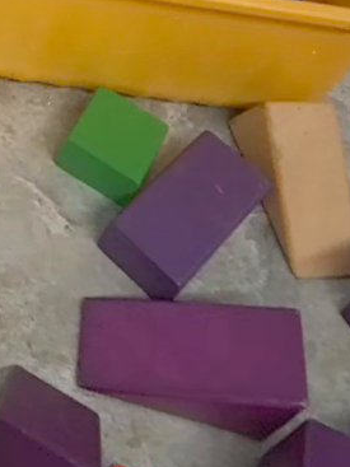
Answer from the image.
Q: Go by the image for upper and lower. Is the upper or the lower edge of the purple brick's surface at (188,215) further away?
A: upper
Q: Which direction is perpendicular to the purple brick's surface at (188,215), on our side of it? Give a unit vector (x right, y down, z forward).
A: [0.38, -0.50, -0.77]
